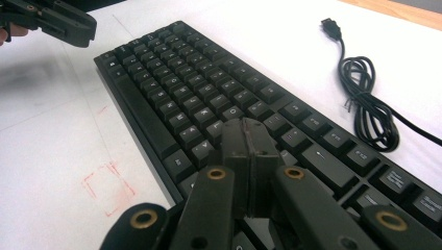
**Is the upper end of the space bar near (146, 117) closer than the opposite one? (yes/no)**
No

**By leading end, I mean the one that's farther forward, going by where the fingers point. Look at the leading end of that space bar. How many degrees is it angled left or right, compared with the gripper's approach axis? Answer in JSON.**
{"direction": "left", "degrees": 38}

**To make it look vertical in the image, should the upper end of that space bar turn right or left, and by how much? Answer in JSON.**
{"turn": "right", "degrees": 34}

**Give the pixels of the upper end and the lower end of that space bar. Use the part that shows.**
(119, 78) and (170, 154)

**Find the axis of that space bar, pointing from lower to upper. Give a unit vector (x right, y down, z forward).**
[-0.57, -0.58, 0.58]

